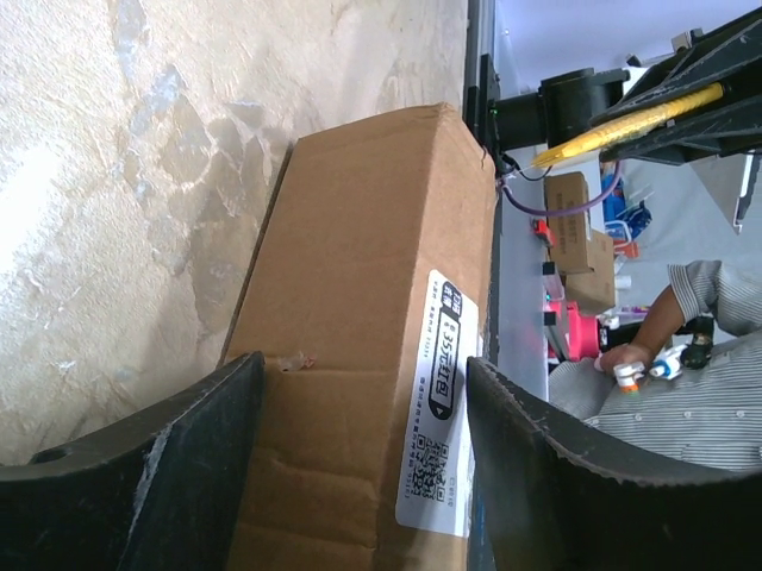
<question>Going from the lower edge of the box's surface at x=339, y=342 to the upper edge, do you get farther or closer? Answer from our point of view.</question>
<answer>farther</answer>
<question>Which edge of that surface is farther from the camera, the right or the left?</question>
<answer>the left edge</answer>
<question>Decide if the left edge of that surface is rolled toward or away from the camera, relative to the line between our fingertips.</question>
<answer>away from the camera</answer>
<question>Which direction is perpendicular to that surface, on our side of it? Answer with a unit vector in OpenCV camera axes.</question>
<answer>(-0.46, -0.47, -0.75)</answer>
